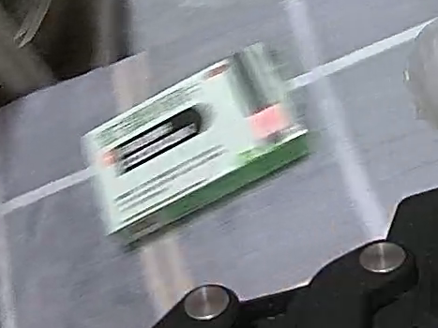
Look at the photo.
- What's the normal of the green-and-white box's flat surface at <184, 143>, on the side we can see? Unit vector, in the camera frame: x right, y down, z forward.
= [-0.34, -0.39, -0.86]
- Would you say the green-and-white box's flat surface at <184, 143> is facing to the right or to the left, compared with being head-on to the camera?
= Left
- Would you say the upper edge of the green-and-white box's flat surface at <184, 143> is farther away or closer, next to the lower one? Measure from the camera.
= Farther away
